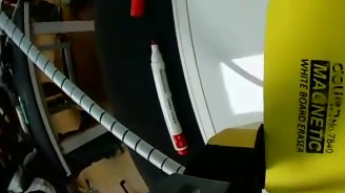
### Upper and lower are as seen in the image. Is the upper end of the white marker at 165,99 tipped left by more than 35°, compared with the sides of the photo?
No.

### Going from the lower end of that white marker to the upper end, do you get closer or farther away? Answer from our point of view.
Closer.

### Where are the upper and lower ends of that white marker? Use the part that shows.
153,41 and 184,154

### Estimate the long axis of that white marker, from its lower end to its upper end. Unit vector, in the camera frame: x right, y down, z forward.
x=-0.23, y=-0.95, z=-0.22

